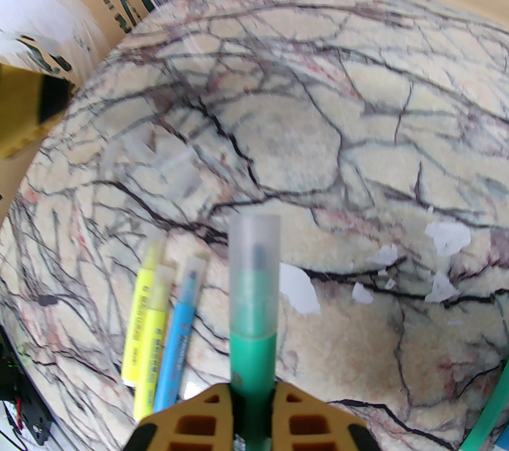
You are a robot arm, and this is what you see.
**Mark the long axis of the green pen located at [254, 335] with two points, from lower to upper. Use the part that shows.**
[251, 450] and [256, 215]

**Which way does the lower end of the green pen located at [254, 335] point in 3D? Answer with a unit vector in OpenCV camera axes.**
[-0.02, 1.00, -0.08]

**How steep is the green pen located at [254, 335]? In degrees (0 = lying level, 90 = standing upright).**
16 degrees.

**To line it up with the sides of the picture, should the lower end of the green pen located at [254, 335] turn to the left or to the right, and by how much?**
Turn it right by 1 degree.

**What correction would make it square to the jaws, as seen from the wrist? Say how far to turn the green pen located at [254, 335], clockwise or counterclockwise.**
Turn it CCW by 2 degrees.

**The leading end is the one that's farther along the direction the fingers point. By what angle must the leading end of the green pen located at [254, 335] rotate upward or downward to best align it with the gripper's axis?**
Turn it down by 59 degrees.

